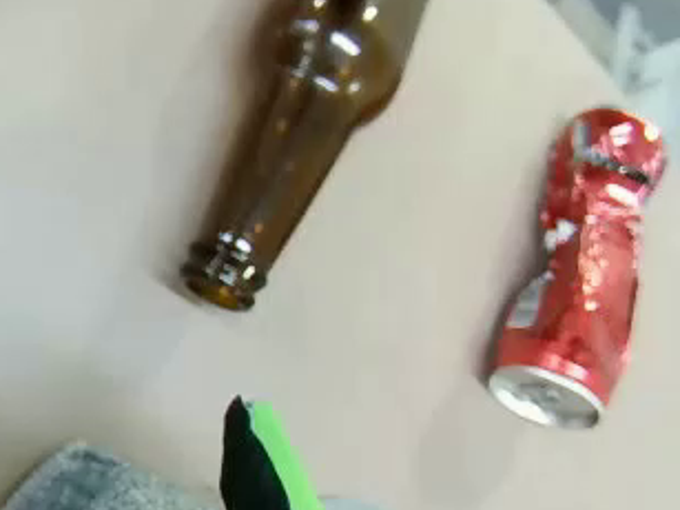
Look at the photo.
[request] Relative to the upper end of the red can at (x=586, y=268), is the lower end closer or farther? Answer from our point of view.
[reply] Closer
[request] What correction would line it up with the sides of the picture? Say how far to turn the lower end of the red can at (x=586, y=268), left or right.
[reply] Turn it 11° right
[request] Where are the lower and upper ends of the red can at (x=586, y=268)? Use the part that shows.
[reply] (x=548, y=426) and (x=608, y=107)
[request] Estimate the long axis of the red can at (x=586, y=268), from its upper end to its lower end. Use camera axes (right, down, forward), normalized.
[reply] x=-0.31, y=0.88, z=-0.36
